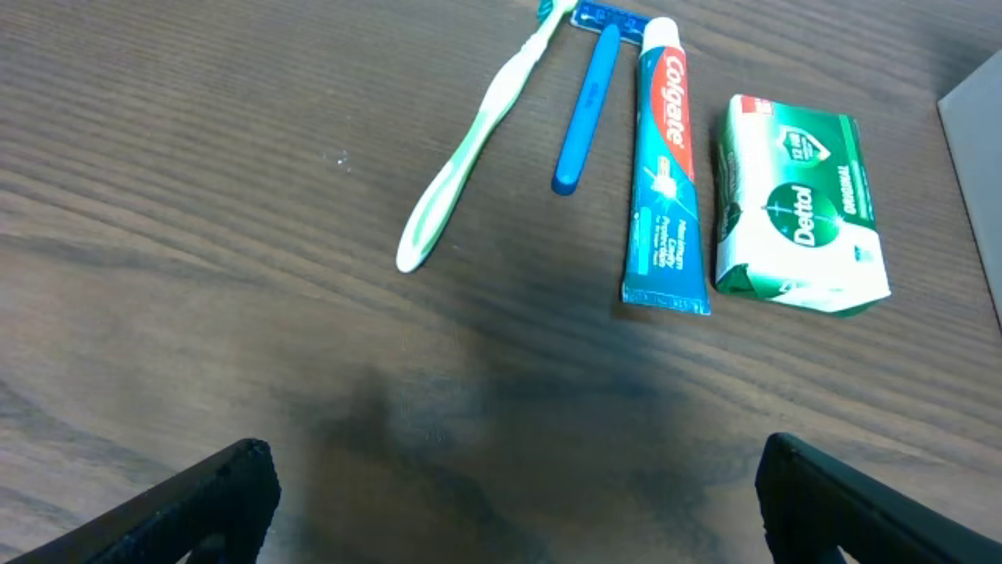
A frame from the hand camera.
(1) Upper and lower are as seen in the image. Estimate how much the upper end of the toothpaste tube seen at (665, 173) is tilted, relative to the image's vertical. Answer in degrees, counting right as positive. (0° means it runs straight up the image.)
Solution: -1
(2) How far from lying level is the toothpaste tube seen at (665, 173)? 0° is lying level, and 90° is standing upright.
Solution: 5 degrees
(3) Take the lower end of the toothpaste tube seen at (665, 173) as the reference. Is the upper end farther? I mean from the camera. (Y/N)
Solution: Y
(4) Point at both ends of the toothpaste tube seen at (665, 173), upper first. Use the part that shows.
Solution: (663, 17) and (666, 314)
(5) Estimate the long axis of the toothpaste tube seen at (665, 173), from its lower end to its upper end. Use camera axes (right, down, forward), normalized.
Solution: [0.11, -0.93, 0.36]
